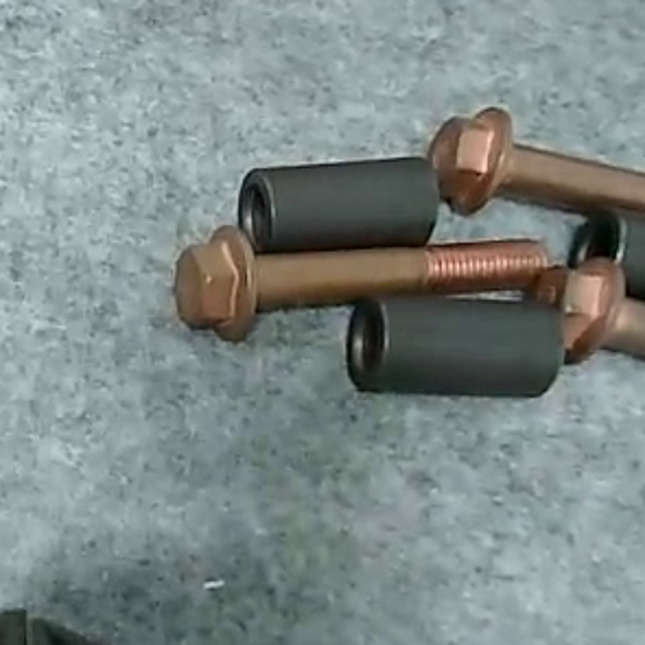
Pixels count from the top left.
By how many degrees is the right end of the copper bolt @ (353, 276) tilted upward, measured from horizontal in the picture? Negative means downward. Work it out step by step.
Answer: Ends: right (549, 259); left (175, 292)
Result: 5
